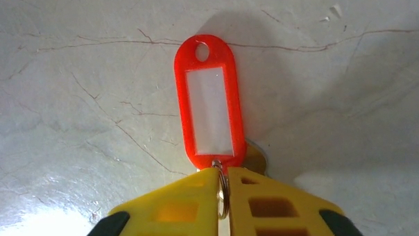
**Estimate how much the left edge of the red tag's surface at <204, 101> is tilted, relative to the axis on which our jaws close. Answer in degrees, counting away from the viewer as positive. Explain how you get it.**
Normal (right, down, forward): x=-0.40, y=0.30, z=-0.87
Line between the fingertips: x=1.00, y=-0.01, z=-0.05
Result: 21

